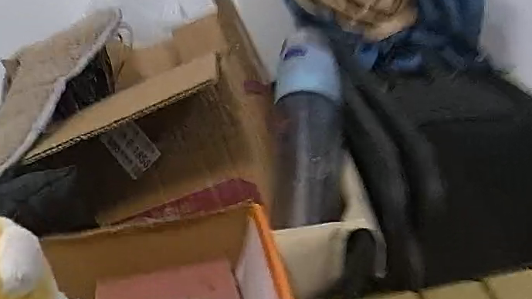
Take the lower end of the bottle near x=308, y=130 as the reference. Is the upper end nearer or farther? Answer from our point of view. farther
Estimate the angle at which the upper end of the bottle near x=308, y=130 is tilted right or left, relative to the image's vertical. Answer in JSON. {"direction": "left", "degrees": 1}
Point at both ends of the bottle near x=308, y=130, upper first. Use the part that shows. x=304, y=30 and x=306, y=230
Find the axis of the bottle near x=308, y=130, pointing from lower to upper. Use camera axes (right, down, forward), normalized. [0.05, -0.91, 0.40]
